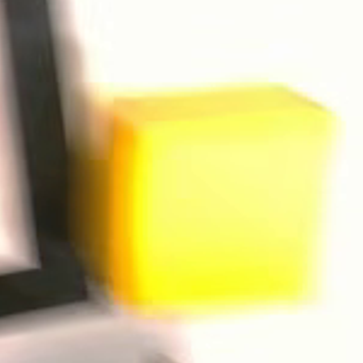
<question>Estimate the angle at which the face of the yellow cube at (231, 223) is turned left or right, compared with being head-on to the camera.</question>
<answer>20 degrees right</answer>
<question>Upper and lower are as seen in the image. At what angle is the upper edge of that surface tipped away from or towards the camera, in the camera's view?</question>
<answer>20 degrees towards</answer>
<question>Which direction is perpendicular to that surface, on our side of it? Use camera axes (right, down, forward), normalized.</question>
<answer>x=0.28, y=0.28, z=-0.92</answer>
